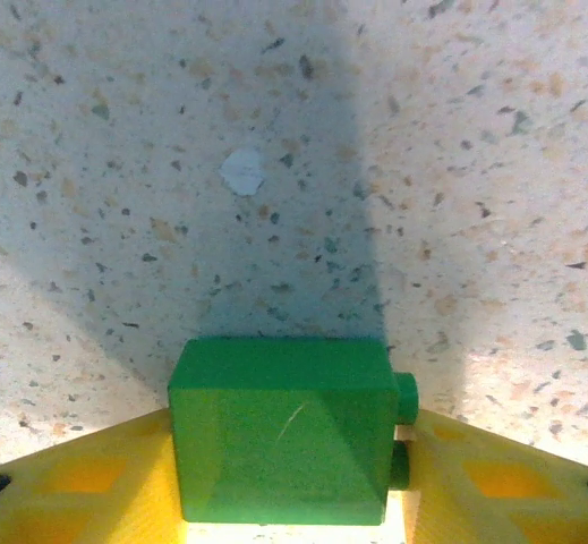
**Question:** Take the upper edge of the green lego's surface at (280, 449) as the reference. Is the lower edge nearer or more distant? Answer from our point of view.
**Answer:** More distant.

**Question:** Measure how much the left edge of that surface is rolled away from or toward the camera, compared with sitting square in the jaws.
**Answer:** 1 deg toward.

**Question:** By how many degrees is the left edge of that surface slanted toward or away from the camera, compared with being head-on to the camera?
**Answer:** 2 deg away.

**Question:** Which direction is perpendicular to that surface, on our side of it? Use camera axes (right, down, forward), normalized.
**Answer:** x=0.00, y=0.33, z=-0.95

